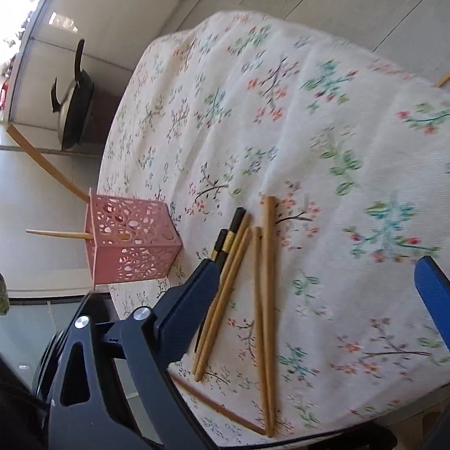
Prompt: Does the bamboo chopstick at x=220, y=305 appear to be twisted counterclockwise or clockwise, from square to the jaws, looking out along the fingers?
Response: CW

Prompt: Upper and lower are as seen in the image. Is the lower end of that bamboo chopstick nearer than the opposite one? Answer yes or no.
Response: No

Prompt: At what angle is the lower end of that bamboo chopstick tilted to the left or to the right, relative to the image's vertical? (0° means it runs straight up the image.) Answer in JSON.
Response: {"direction": "left", "degrees": 20}

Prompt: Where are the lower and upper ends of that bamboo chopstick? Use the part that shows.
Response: x=195, y=380 and x=250, y=228

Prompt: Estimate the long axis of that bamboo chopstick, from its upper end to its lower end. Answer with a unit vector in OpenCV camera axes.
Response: [-0.33, 0.85, 0.40]

